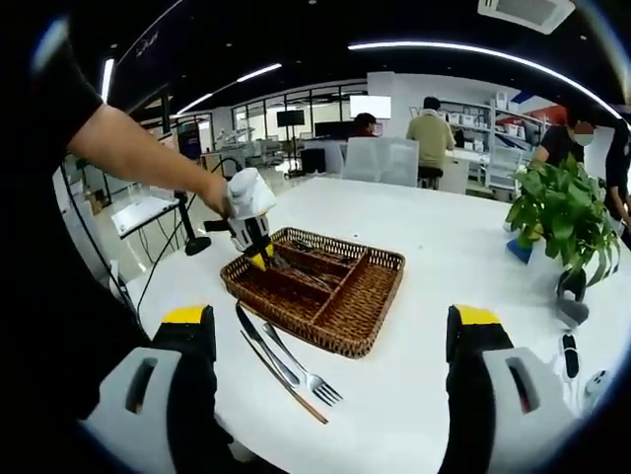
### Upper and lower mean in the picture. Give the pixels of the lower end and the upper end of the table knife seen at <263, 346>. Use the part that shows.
<298, 386> and <233, 304>

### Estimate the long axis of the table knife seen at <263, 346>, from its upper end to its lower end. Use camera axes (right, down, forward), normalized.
(0.65, 0.34, -0.68)

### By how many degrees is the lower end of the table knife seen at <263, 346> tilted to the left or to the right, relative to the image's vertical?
38 degrees right

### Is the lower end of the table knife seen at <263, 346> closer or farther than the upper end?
closer

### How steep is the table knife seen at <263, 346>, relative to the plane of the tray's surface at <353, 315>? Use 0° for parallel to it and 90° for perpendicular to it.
1 degree

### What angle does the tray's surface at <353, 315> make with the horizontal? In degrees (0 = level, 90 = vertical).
2 degrees

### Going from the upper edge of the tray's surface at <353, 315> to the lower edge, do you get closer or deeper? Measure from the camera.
closer

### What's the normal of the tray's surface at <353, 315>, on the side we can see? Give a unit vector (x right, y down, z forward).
(-0.08, -0.84, -0.53)

